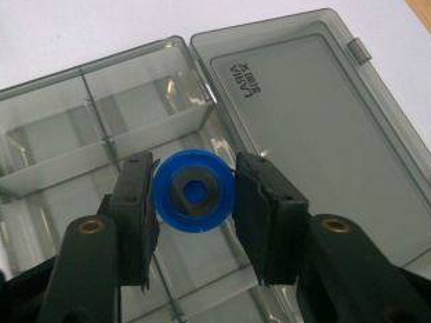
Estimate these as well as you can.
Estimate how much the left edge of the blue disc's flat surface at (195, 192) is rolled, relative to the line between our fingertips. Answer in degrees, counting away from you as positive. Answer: 0
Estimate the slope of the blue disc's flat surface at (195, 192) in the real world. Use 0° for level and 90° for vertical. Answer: 13 deg
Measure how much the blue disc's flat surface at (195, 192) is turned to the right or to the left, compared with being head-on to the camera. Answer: Right by 6 deg
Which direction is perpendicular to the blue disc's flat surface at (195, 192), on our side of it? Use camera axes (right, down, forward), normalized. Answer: x=0.17, y=-0.04, z=-0.99
